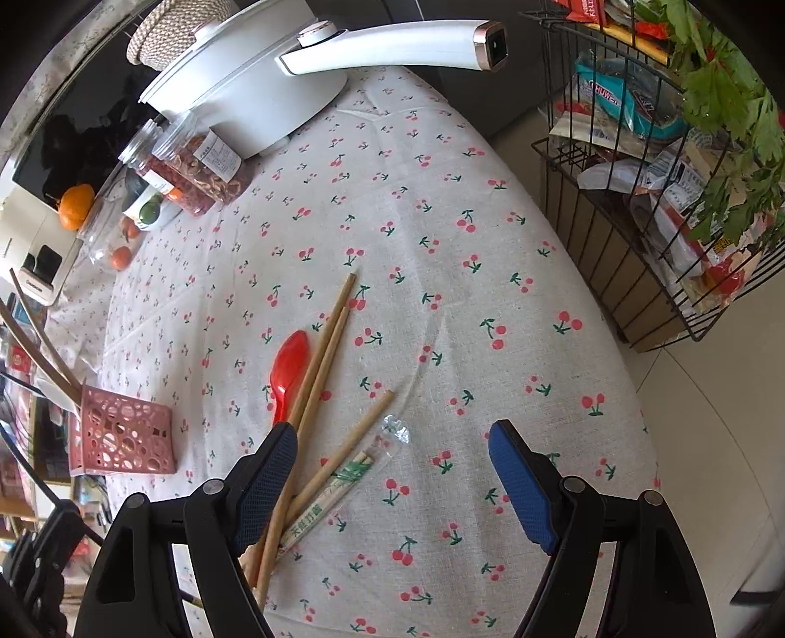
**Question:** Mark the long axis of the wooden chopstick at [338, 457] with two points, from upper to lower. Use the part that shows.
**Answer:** [392, 391] and [283, 522]

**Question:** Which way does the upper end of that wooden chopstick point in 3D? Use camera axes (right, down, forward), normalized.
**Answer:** [0.62, -0.77, 0.11]

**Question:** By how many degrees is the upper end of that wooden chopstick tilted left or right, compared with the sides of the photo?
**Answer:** 40° right

